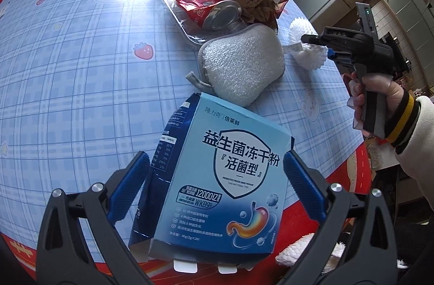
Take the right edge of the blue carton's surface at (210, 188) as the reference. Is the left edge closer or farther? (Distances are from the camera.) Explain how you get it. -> Normal (right, down, forward): x=0.34, y=-0.22, z=-0.91
Result: Closer.
